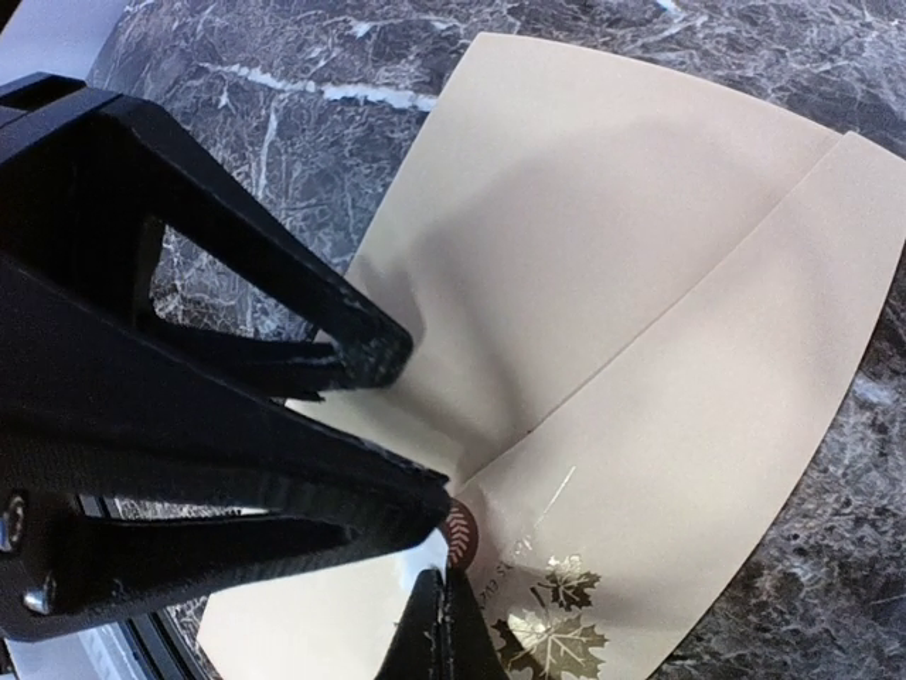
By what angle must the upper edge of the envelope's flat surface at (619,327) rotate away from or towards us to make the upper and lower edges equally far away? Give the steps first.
Normal (right, down, forward): (-0.45, -0.12, -0.89)
Result: Turn it towards us by 8 deg

